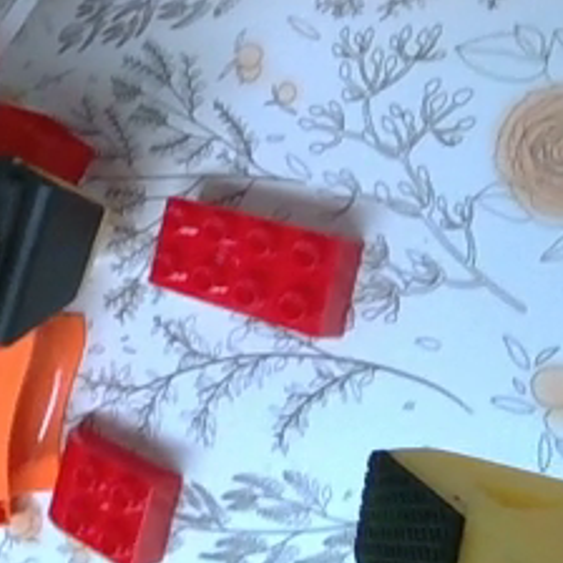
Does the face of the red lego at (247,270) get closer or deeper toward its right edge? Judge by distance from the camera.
Closer
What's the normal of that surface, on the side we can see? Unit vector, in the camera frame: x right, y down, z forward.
[-0.43, -0.02, -0.90]
